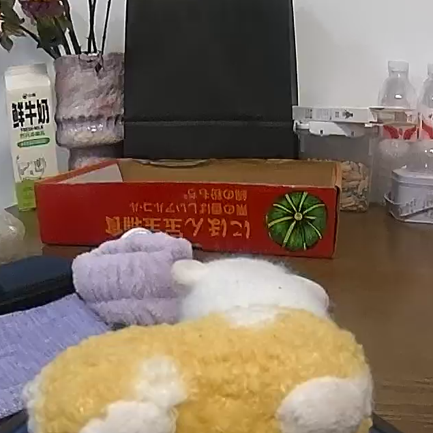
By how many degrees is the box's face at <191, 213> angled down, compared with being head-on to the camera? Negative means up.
15
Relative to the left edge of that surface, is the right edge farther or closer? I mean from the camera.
closer
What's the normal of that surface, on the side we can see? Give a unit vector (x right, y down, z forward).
[-0.22, 0.25, -0.94]
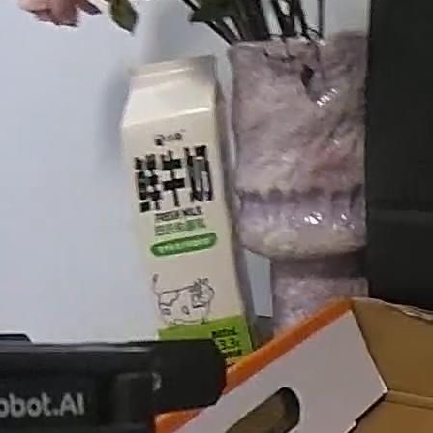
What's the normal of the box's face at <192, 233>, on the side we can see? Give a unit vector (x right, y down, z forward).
[-0.13, 0.20, -0.97]
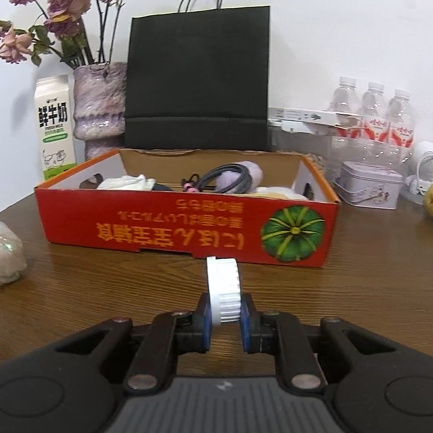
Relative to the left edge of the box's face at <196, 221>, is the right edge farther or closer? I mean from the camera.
closer
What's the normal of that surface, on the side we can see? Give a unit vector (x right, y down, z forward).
[-0.14, 0.44, -0.89]
